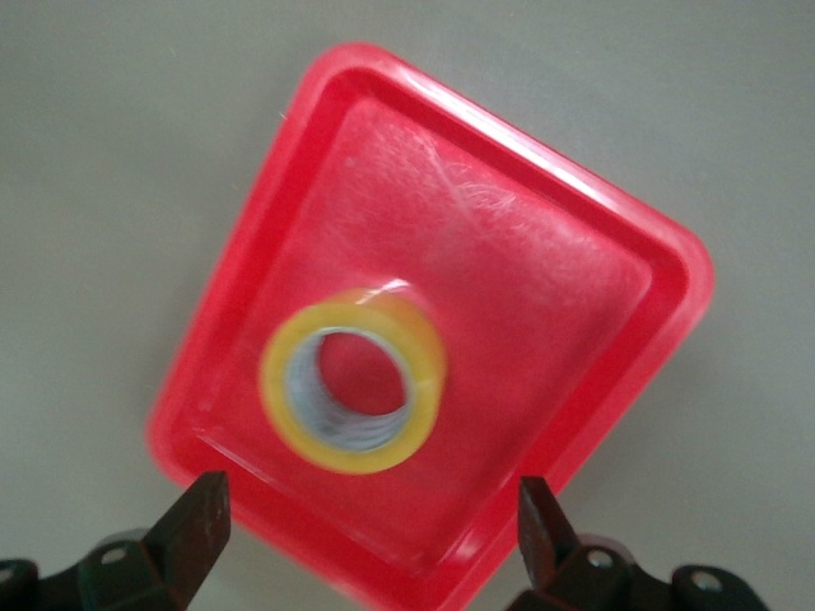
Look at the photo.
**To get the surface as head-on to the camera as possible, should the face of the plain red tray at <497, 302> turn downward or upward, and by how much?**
Turn it 12° upward.

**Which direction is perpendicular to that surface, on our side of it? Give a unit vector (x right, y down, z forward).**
x=-0.19, y=0.21, z=-0.96

